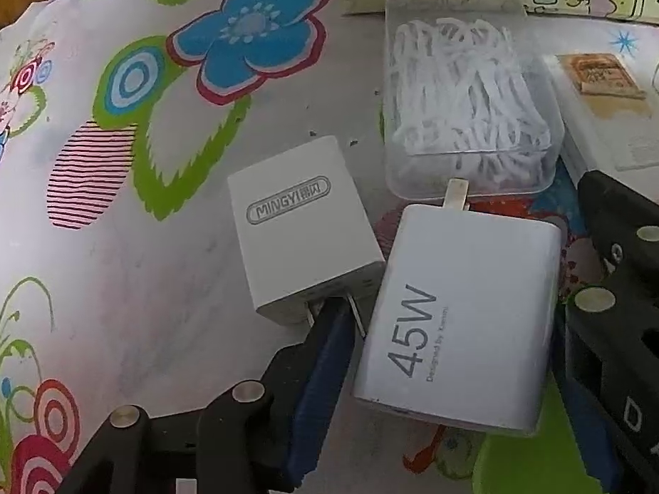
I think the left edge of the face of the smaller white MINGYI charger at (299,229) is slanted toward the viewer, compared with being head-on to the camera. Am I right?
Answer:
No
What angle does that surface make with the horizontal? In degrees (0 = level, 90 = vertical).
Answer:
3 degrees
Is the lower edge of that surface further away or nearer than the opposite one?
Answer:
Nearer
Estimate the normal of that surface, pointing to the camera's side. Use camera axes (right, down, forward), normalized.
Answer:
[-0.23, -0.37, -0.90]
